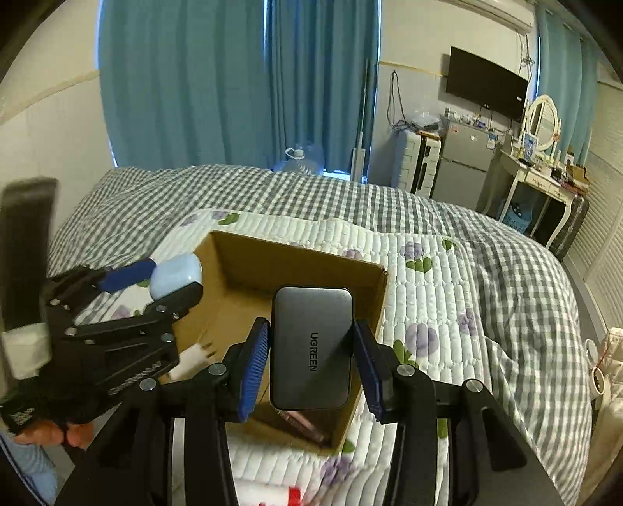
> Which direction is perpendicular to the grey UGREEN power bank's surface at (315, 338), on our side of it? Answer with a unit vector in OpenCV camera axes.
[0.17, -0.43, -0.89]
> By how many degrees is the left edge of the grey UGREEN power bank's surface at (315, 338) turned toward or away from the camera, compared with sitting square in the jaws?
Toward the camera by 10 deg
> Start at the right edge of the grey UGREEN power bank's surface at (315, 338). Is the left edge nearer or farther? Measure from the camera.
Nearer
